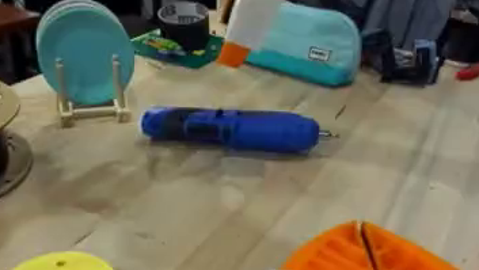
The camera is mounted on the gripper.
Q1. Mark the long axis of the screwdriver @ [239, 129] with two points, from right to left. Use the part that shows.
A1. [335, 138] and [141, 120]

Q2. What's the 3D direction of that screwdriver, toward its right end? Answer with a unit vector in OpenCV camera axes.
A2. [0.99, 0.09, -0.10]

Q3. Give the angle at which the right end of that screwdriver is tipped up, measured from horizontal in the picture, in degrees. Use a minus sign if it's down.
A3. -5

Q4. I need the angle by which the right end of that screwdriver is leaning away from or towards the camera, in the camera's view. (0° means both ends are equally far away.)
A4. 6° towards the camera.

